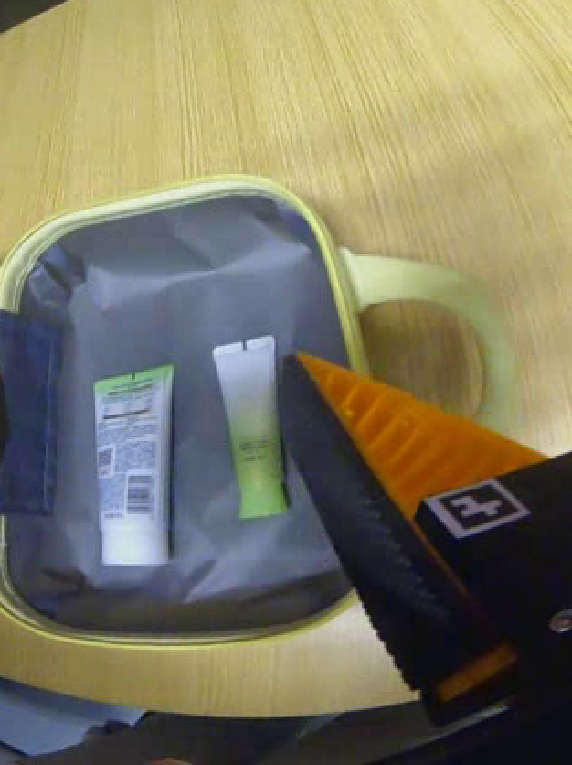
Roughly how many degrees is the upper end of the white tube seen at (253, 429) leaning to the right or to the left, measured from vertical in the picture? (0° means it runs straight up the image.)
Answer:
9 deg left
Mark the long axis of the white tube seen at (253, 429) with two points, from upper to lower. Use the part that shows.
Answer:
(239, 340) and (265, 517)
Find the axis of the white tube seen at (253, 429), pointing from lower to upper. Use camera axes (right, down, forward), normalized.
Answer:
[-0.18, -0.97, 0.19]
